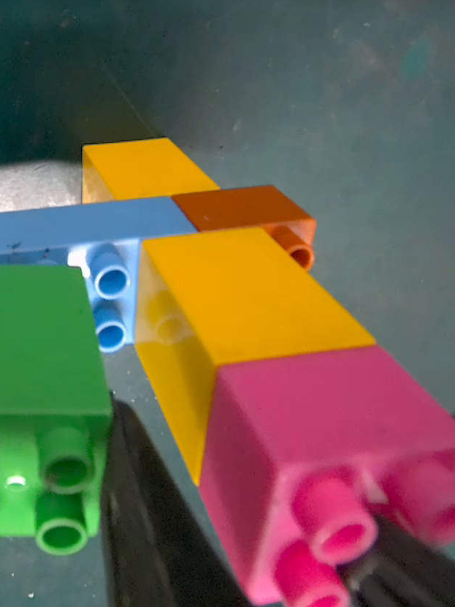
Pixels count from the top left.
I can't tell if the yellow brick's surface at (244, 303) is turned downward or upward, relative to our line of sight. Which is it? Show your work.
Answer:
Normal (right, down, forward): (0.23, -0.70, -0.67)
Result: Up
